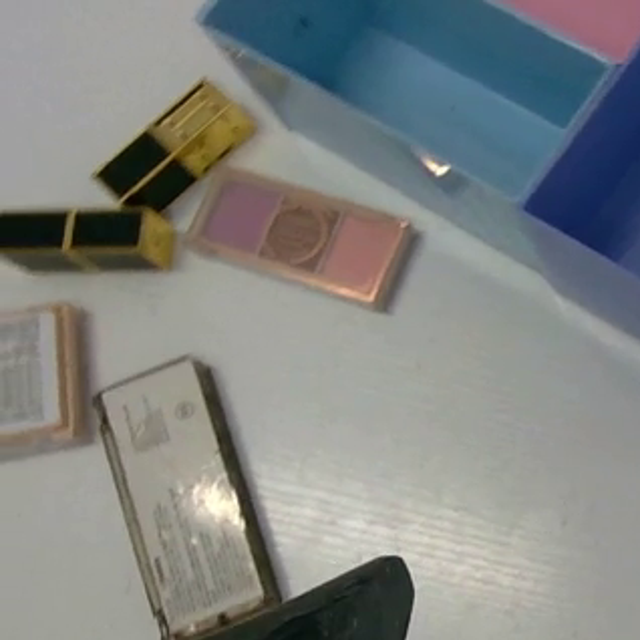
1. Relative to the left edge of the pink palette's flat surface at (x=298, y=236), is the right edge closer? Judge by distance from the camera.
Yes
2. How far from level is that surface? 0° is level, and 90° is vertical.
0°
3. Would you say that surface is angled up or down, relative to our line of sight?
Up
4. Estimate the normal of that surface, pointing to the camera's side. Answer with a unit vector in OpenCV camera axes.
x=-0.41, y=-0.35, z=-0.84
